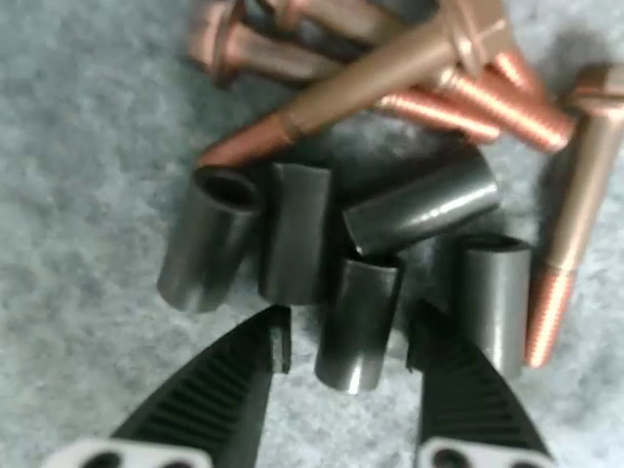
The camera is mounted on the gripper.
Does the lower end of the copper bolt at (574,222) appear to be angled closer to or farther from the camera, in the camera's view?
farther from the camera
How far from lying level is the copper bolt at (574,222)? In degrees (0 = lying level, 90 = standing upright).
4°
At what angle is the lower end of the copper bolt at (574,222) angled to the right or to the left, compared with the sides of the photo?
to the left by 16°
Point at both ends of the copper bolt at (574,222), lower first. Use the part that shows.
(533,366) and (617,64)
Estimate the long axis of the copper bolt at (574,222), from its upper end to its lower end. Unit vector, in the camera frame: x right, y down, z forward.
[-0.09, 0.95, 0.31]
